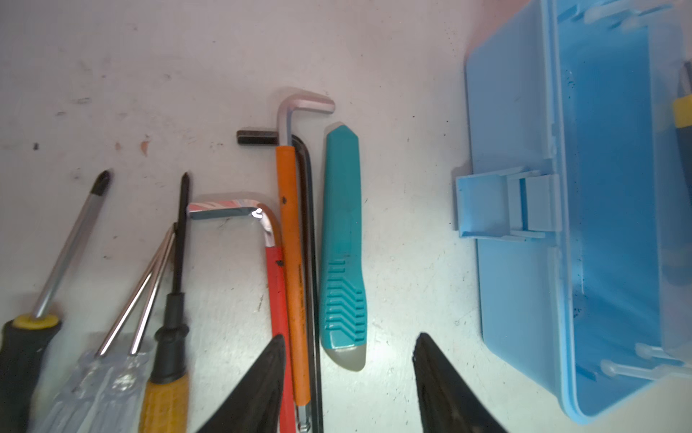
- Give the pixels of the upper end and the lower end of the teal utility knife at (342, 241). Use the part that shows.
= (343, 125) and (342, 371)
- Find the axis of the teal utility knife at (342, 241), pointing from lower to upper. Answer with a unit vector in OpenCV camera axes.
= [0.00, -1.00, 0.04]
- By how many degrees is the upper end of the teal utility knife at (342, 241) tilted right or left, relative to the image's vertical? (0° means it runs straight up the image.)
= 0°.
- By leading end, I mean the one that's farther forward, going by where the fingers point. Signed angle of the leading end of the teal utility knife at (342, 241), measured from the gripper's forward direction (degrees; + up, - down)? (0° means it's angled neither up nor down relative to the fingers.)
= 60
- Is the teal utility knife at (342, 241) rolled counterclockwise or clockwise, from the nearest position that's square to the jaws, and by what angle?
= 1° clockwise.
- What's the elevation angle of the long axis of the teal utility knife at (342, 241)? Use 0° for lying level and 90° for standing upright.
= 3°.
